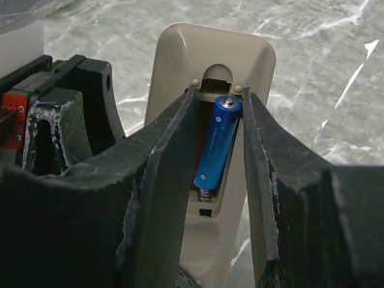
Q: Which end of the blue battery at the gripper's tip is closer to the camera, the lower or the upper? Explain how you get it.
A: Ends: upper [231, 96]; lower [205, 190]
Axis, lower to upper (right, down, forward): x=0.18, y=-0.77, z=-0.61
Result: the upper end
